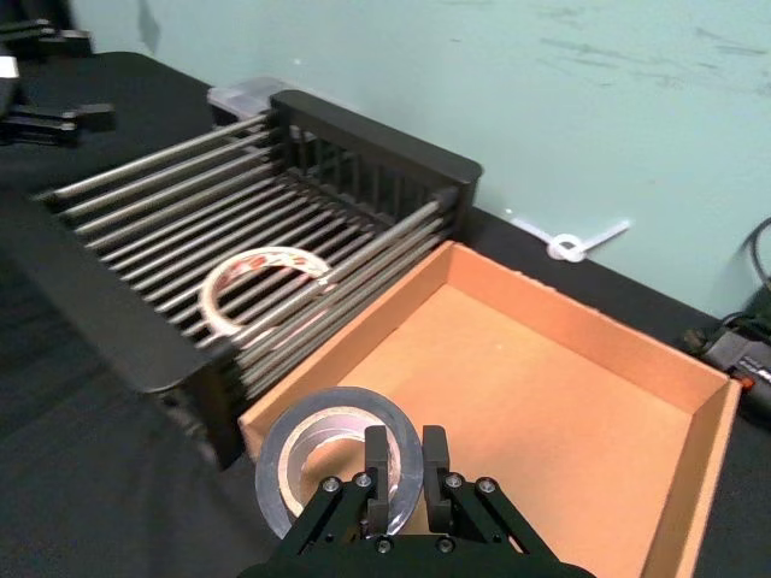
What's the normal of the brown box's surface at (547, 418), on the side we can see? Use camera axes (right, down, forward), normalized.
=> [0.03, -0.73, -0.68]
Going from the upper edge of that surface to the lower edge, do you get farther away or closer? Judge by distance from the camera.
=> Closer.
